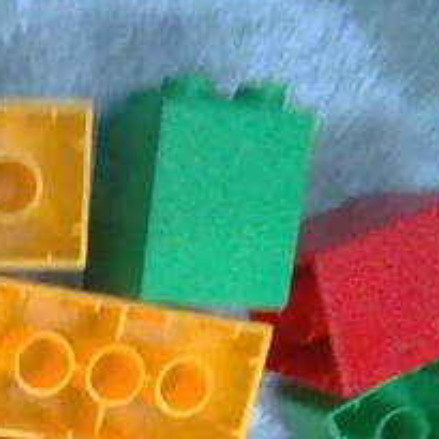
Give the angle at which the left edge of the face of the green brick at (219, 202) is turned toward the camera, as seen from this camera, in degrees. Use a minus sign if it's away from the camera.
28
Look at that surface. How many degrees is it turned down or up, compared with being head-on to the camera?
0°.
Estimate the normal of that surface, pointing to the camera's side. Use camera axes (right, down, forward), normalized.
x=0.47, y=0.02, z=-0.88
